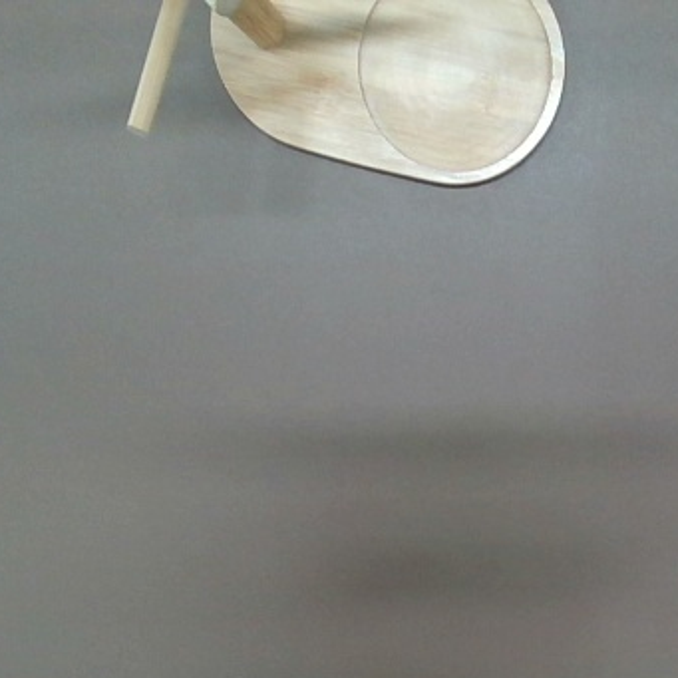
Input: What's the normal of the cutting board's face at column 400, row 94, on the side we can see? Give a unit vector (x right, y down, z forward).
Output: (-0.19, 0.15, -0.97)
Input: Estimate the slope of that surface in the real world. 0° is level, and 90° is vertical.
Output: 2°
